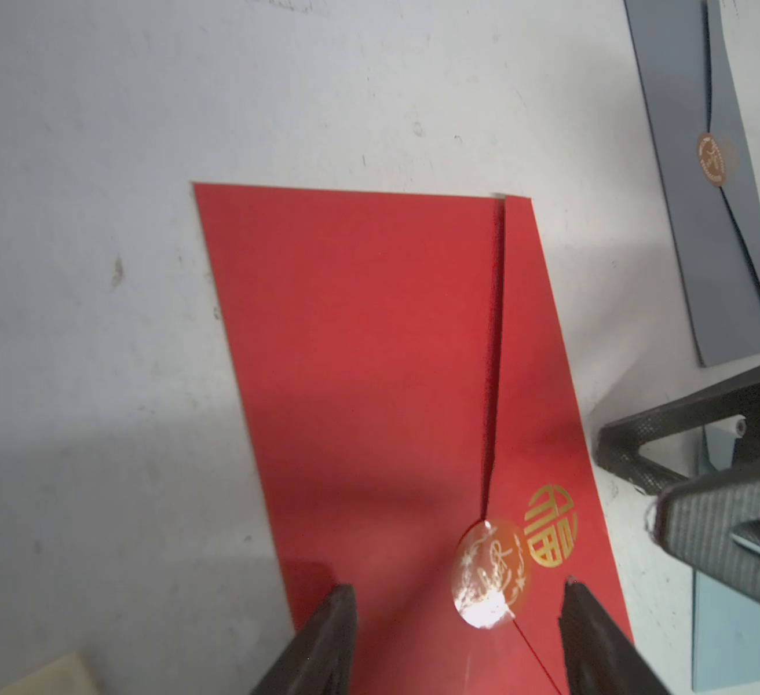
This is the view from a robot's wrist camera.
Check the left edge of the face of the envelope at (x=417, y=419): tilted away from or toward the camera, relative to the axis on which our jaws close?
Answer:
toward the camera
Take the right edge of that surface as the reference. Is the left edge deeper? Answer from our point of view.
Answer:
no
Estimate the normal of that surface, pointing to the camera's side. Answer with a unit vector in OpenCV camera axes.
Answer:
x=0.36, y=-0.19, z=-0.92
